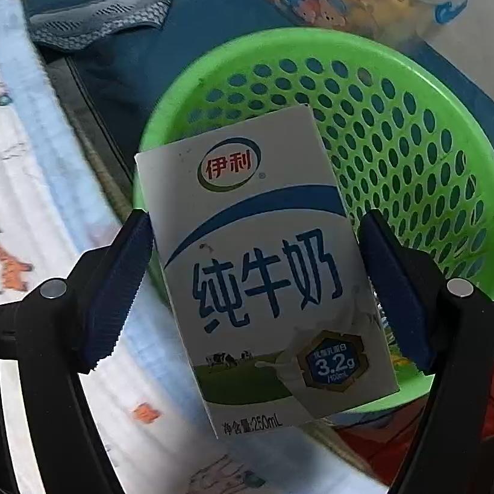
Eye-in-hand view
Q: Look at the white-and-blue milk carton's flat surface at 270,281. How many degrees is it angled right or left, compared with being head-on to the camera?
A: Left by 2 deg
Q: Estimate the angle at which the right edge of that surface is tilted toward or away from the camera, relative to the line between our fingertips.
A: Toward by 5 deg
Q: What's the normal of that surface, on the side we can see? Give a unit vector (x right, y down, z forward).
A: (-0.10, -0.09, -0.99)
